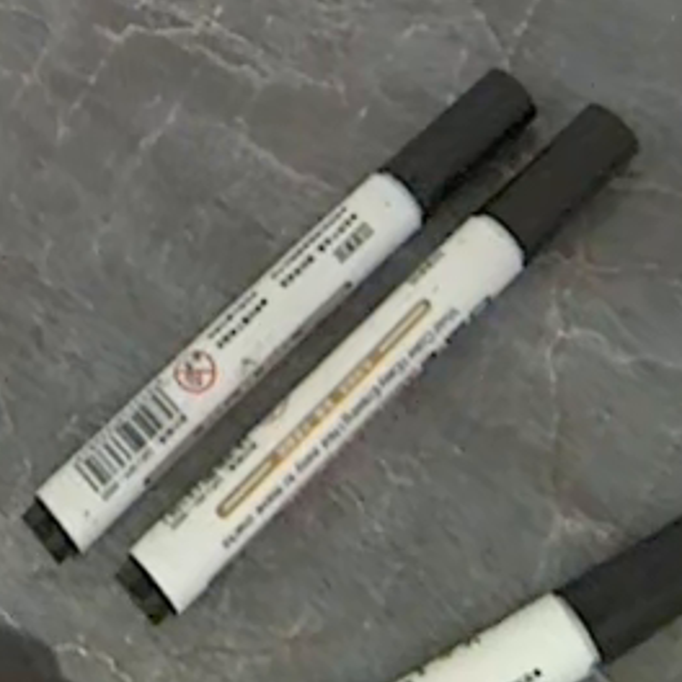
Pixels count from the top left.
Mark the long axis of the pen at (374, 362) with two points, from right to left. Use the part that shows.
(619, 118) and (134, 601)
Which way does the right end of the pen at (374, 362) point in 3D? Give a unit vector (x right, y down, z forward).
(0.71, -0.67, 0.23)
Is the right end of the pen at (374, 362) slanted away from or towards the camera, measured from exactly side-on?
away from the camera
